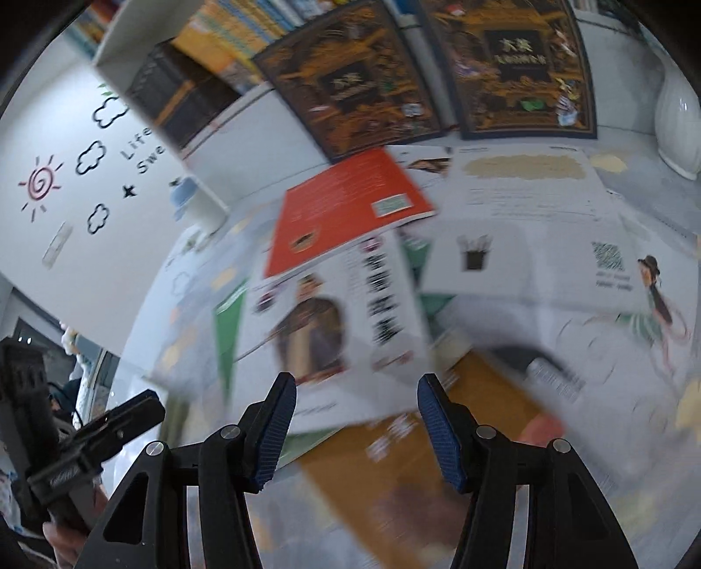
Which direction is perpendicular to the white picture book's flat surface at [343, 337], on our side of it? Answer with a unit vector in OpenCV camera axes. (-0.48, -0.55, -0.68)
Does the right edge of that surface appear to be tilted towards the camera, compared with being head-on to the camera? Yes
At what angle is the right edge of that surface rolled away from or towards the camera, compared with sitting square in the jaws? Towards by 29°
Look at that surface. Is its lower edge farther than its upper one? No
